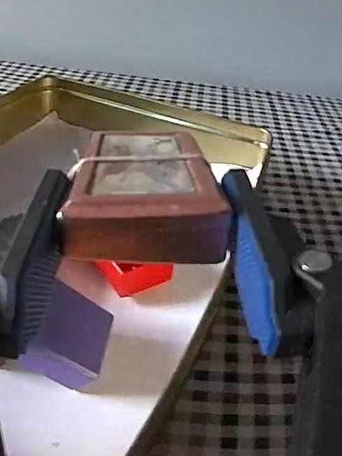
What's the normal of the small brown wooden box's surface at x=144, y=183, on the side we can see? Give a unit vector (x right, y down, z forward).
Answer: (0.01, -0.84, -0.54)
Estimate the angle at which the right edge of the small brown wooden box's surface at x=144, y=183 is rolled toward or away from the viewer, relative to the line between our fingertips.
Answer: Toward by 1°
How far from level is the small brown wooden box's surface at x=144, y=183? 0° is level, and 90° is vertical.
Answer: 10°
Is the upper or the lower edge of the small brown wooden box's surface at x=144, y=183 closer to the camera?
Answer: Lower
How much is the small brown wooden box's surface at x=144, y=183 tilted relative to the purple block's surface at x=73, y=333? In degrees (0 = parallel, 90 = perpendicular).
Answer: 41°
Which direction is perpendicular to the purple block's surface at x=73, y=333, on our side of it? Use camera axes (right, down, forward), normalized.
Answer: (0.66, -0.60, -0.45)
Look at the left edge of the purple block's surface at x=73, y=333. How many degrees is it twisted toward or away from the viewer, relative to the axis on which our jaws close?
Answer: Toward by 39°
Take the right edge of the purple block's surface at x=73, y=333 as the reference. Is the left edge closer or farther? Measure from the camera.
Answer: Closer
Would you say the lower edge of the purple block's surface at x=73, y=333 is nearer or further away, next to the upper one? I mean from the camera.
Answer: Nearer
